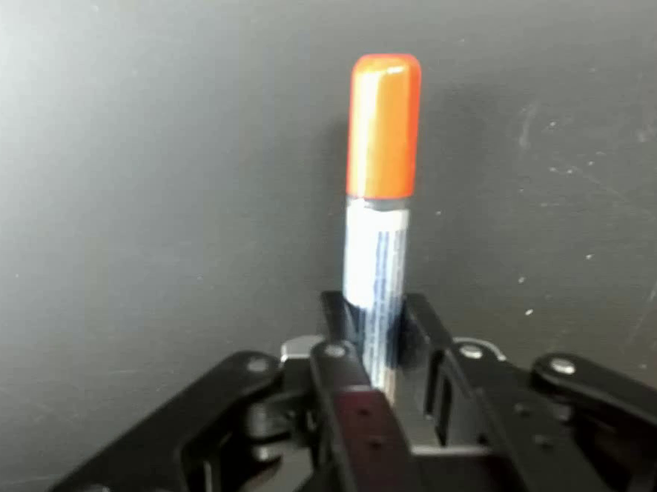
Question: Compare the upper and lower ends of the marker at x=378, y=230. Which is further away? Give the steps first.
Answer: Ends: upper x=383, y=54; lower x=373, y=398
Axis, lower to upper (right, down, forward): x=0.00, y=-0.97, z=-0.24
Result: lower

